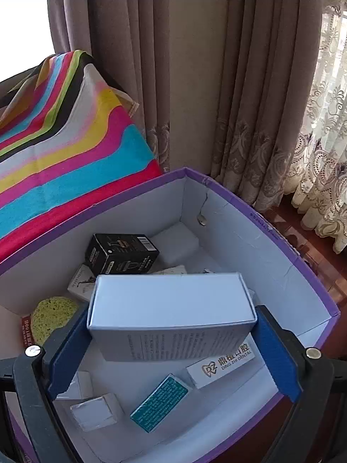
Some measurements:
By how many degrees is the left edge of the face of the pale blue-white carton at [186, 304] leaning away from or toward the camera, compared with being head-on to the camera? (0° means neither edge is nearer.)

7° toward

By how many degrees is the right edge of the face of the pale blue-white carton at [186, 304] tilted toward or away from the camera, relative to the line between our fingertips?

3° away

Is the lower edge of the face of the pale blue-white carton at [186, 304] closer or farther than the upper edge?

closer

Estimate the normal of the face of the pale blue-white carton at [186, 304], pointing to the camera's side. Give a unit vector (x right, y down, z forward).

[0.07, -0.72, -0.69]

